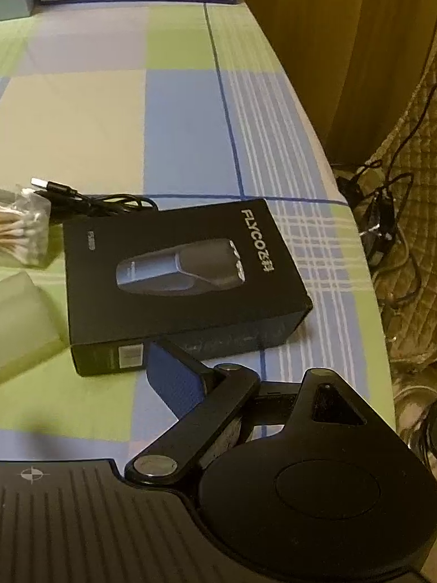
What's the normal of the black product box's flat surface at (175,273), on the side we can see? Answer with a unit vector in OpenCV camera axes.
[0.17, -0.48, -0.86]
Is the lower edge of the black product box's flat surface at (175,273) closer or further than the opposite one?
closer
